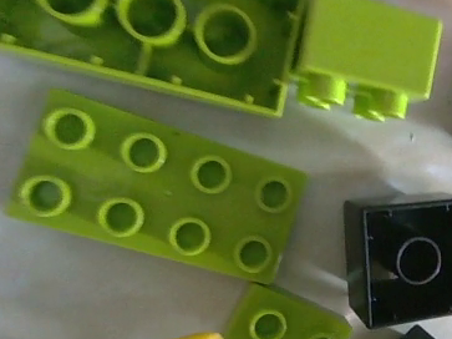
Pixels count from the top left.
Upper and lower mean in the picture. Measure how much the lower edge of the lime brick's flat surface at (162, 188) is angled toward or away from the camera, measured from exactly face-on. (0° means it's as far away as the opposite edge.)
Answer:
Away by 5°.
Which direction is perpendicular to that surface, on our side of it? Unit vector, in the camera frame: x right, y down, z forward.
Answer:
x=0.01, y=0.05, z=-1.00
